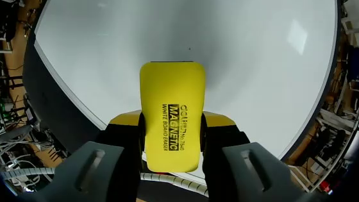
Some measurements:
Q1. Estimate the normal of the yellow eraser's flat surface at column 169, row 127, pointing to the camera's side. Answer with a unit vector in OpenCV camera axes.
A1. x=0.05, y=0.25, z=-0.97

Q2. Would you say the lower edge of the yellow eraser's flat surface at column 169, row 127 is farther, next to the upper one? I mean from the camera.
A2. yes

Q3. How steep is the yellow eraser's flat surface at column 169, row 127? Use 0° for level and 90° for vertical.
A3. 6°

